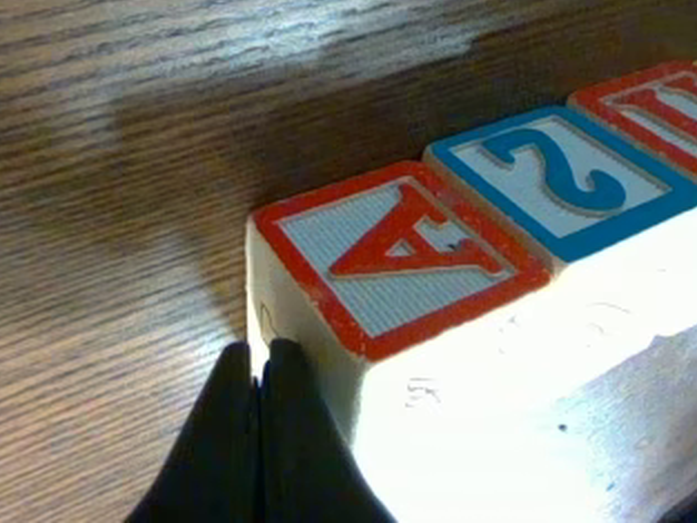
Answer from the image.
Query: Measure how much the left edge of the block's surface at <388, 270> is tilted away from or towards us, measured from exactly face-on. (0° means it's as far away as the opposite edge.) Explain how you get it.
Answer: Normal (right, down, forward): x=0.04, y=-0.73, z=-0.68
Result: 6 degrees towards
